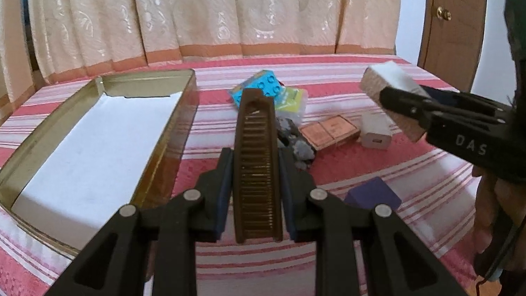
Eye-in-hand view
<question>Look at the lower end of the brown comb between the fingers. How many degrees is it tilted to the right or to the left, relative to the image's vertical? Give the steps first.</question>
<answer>Ends: lower (258, 243); upper (254, 87)
Result: Right by 2 deg.</answer>
